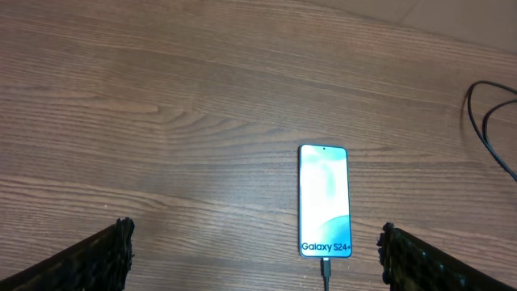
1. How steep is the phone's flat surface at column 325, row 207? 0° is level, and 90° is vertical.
1 deg
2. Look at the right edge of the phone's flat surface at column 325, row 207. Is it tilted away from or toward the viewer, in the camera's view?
Away from the viewer
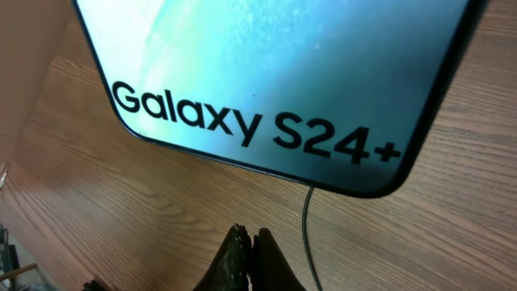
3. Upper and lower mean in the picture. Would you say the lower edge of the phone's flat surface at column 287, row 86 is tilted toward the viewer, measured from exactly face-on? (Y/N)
N
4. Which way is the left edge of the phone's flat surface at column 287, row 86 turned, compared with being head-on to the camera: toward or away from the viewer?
Away from the viewer
